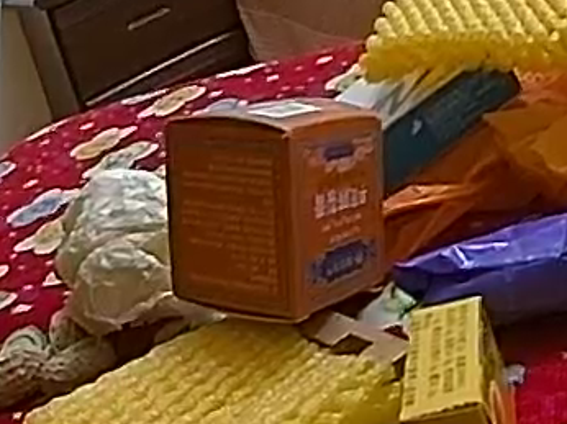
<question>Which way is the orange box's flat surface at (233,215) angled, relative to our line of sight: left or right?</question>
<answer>left</answer>
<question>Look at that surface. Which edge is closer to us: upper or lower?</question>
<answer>the upper edge</answer>
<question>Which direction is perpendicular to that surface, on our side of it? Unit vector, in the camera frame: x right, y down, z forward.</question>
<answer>(-0.60, 0.17, -0.78)</answer>
